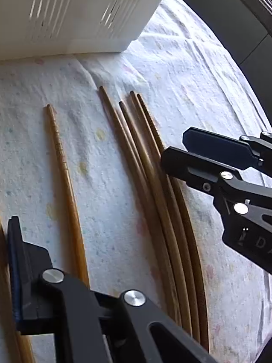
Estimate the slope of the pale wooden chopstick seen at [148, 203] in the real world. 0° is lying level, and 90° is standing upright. 1 degree.
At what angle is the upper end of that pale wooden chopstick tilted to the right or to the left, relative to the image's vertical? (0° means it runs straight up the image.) Left by 17 degrees.
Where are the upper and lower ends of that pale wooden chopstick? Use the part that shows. [100, 86] and [175, 325]
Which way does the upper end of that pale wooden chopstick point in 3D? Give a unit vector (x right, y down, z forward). x=-0.35, y=-0.93, z=0.11
